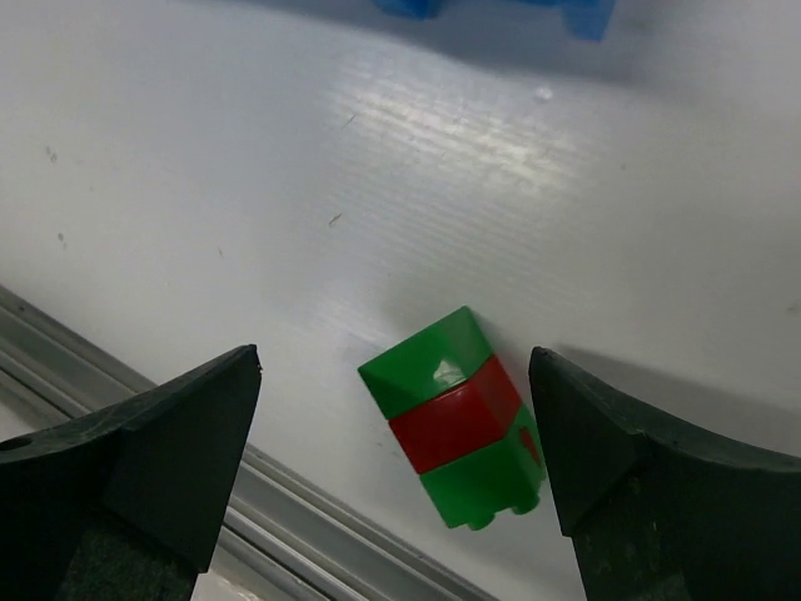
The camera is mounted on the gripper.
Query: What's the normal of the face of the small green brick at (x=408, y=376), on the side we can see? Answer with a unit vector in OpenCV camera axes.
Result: (-0.38, 0.05, -0.92)
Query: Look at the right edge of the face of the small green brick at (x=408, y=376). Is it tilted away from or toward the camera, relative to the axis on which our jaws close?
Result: Toward the camera.
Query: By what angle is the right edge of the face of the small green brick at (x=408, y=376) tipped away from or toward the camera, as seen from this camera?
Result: Toward the camera by 22 degrees.
